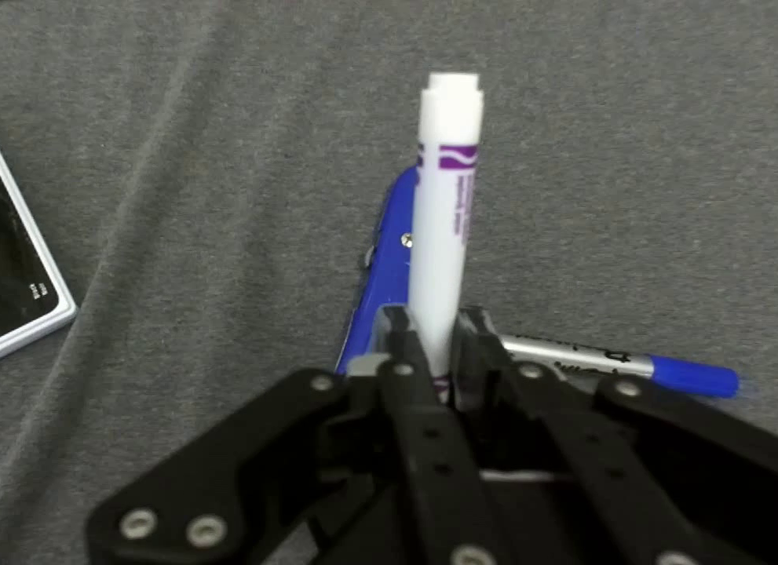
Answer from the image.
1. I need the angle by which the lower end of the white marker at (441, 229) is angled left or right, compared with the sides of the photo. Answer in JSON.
{"direction": "left", "degrees": 6}
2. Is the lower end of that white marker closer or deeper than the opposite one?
deeper
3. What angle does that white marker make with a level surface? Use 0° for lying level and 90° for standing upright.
40 degrees
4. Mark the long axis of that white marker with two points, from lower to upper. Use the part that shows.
(426, 376) and (457, 73)
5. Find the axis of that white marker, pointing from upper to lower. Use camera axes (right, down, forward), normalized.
x=-0.07, y=0.94, z=0.33
